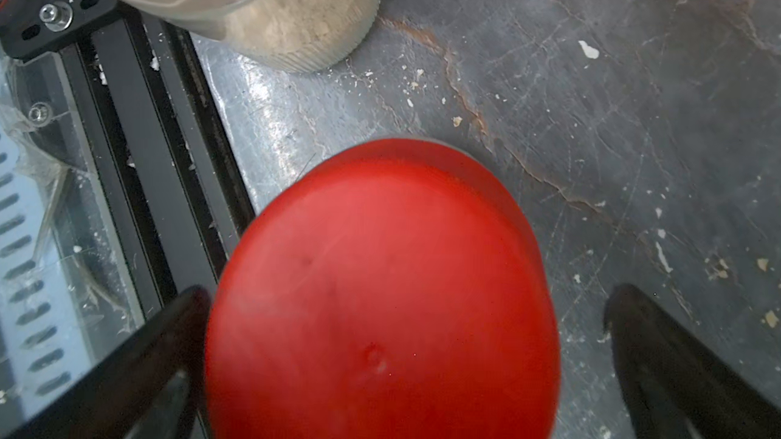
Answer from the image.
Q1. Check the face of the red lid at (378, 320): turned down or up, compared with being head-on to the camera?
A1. down

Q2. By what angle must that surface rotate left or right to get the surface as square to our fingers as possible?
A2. turn it right by 3 deg

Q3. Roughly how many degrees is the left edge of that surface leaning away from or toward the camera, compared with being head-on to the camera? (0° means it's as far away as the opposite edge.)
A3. away by 8 deg

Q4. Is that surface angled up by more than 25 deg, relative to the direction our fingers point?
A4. yes

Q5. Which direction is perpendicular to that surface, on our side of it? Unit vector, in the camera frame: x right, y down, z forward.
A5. [-0.11, 0.18, -0.98]

